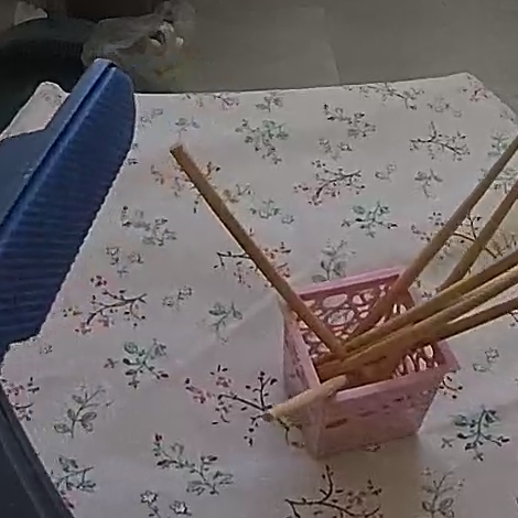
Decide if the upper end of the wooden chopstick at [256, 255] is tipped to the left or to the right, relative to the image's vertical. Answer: to the left
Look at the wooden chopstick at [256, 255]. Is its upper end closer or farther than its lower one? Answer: closer
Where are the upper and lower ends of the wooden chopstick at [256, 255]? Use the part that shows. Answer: [175, 146] and [345, 359]
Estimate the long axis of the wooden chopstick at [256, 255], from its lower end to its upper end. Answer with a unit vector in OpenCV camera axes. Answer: (-0.55, -0.73, -0.41)
